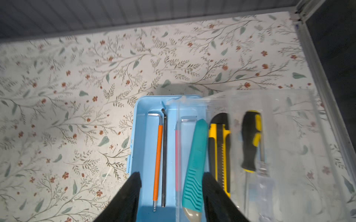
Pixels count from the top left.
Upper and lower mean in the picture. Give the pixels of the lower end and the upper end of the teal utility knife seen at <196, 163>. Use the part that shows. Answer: <188, 221> and <202, 118>
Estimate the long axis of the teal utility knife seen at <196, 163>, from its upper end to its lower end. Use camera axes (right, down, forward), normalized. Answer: (-0.19, 0.93, -0.31)
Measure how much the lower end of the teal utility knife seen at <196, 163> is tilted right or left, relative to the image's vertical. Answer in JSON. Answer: {"direction": "left", "degrees": 7}
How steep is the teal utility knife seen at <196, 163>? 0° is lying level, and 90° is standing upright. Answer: 3°.
